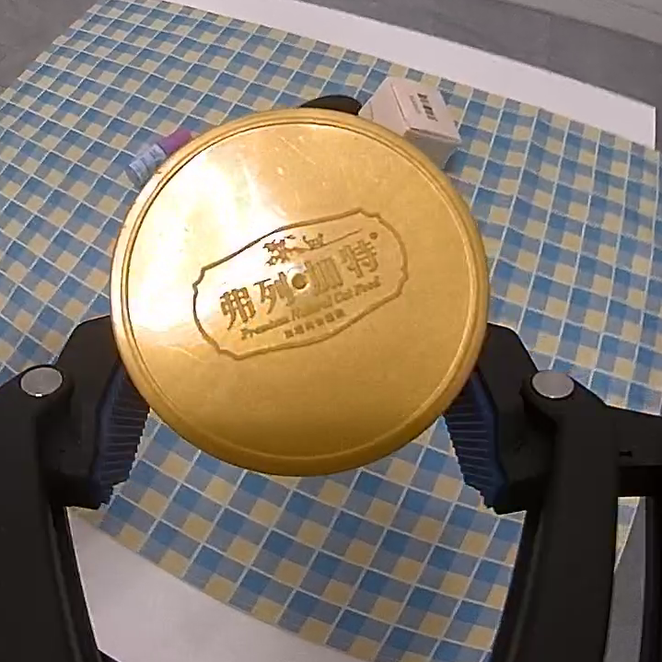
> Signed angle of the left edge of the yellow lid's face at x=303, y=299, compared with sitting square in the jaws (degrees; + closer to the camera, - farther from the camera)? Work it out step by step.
Normal (right, down, forward): x=0.03, y=-0.06, z=-1.00
Line between the fingertips: x=1.00, y=-0.01, z=0.08
Result: -3
